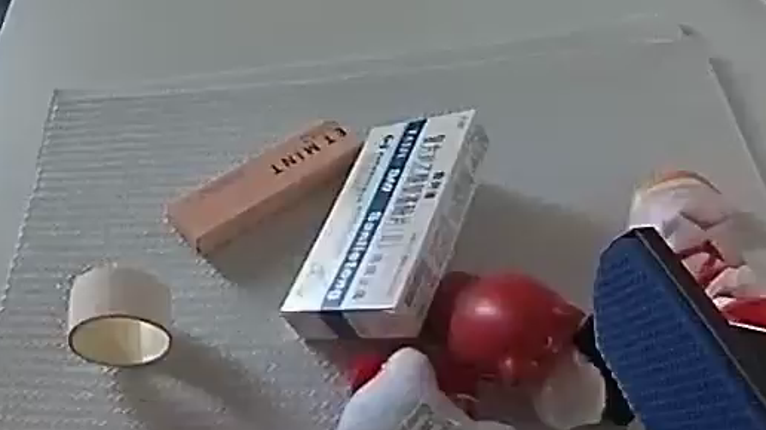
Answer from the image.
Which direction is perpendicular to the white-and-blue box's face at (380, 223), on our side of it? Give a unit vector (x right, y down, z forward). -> (-0.46, -0.67, -0.58)
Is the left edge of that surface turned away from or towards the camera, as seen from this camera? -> Away.
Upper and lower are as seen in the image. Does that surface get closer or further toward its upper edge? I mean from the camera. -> Further.
